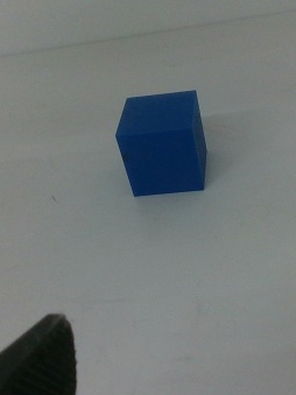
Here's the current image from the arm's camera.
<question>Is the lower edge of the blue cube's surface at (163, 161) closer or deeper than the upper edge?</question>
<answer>Deeper</answer>
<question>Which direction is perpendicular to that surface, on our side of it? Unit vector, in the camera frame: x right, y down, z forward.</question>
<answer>(-0.09, 0.63, -0.77)</answer>
